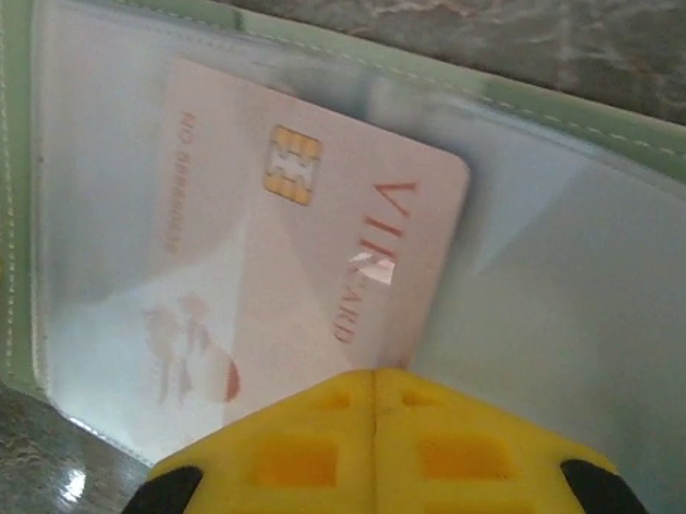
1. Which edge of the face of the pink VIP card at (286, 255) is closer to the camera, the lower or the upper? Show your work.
Normal (right, down, forward): x=-0.43, y=0.34, z=-0.83
Result: upper
